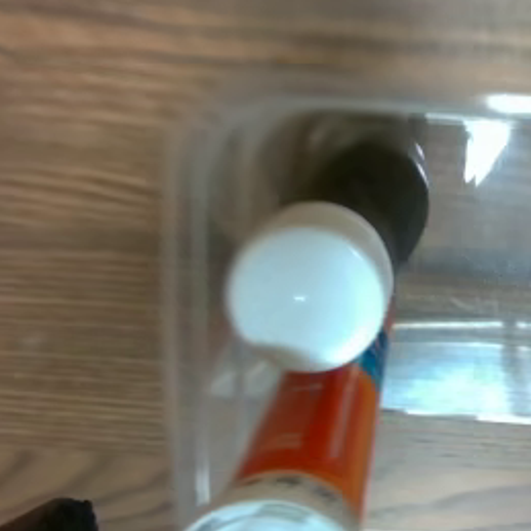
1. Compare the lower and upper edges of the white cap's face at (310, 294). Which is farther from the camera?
Lower.
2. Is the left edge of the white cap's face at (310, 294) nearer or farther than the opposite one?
Farther.
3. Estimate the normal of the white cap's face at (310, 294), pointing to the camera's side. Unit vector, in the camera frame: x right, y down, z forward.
(-0.26, 0.26, -0.93)
